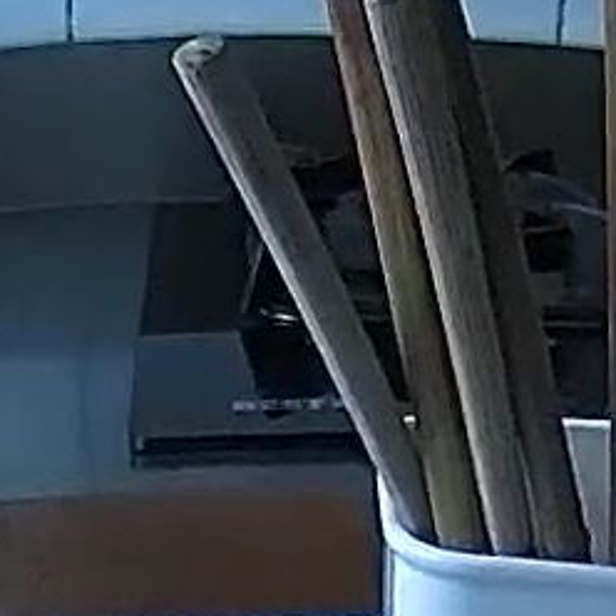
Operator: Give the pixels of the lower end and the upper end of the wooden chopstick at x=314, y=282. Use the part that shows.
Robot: x=428, y=532 and x=194, y=39
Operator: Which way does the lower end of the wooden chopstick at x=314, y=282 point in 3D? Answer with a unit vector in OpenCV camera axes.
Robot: [0.34, 0.76, 0.56]
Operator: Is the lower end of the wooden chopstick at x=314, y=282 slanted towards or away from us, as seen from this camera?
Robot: Away
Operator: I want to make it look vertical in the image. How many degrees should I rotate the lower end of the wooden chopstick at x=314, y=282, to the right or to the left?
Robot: Turn it left by 25 deg
